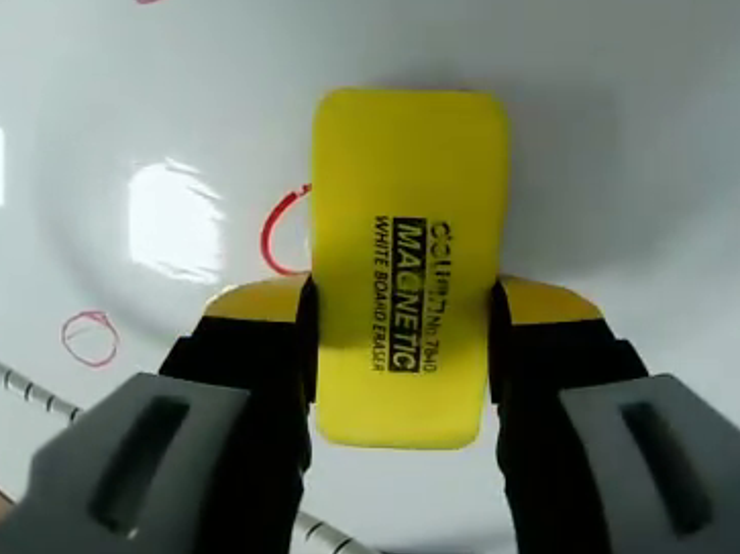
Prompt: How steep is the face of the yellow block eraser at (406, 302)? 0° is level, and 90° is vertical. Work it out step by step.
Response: Normal (right, down, forward): x=-0.10, y=0.36, z=-0.93
Up: x=-0.08, y=0.34, z=-0.94
Result: 2°

